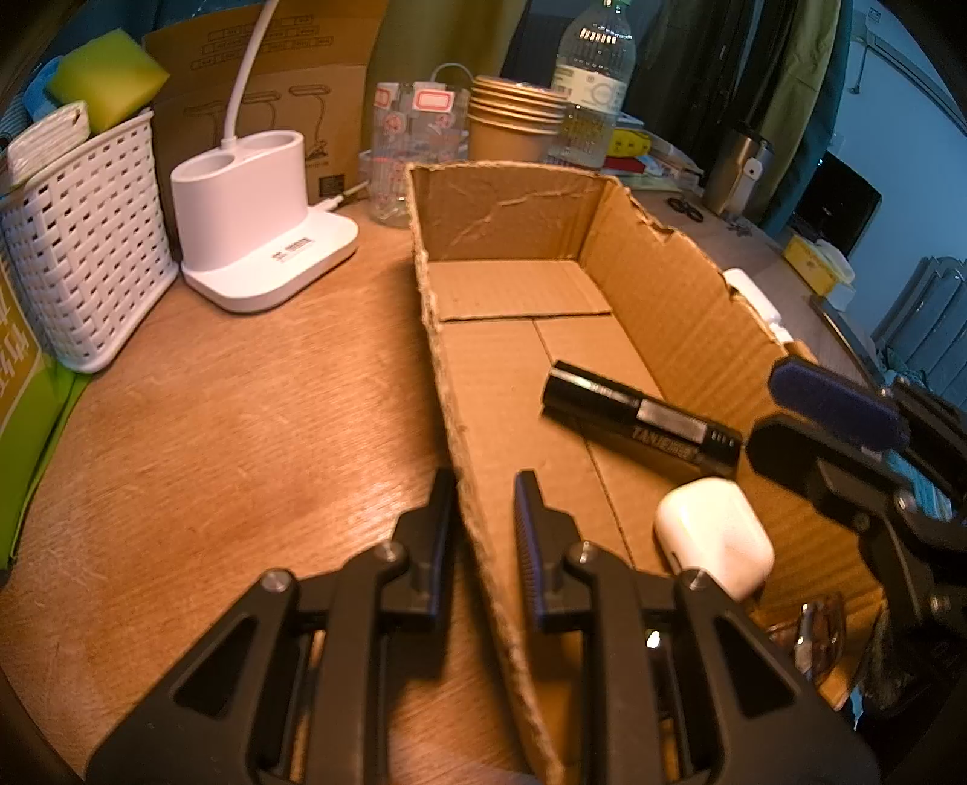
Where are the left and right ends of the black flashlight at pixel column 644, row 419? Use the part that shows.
column 547, row 380 and column 739, row 460
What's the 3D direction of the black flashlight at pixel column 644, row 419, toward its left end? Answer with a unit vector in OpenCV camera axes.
x=-0.88, y=-0.37, z=0.31
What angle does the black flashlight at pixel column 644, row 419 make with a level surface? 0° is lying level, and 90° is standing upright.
10 deg
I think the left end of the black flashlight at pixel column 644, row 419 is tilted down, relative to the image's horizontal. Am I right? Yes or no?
no
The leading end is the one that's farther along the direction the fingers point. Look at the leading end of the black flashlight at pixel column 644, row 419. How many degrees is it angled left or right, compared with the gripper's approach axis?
left by 65 deg
